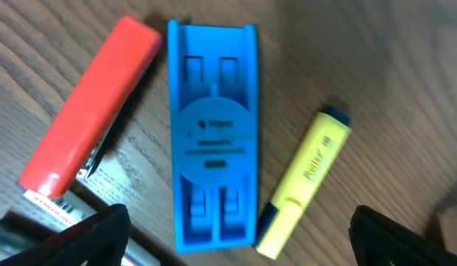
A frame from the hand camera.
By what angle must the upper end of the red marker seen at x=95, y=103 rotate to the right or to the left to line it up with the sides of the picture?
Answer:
turn it left by 32°
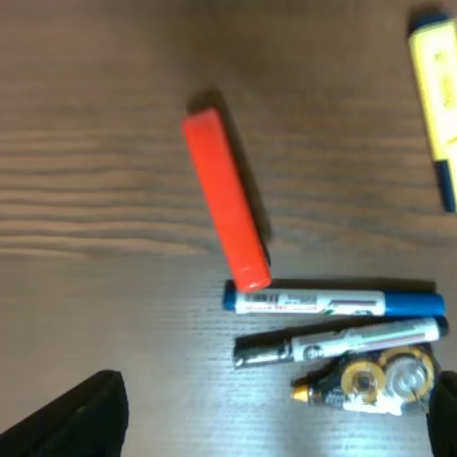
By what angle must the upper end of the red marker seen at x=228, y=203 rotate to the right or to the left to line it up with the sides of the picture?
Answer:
turn it right by 18°
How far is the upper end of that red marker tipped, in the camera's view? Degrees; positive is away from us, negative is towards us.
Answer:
7
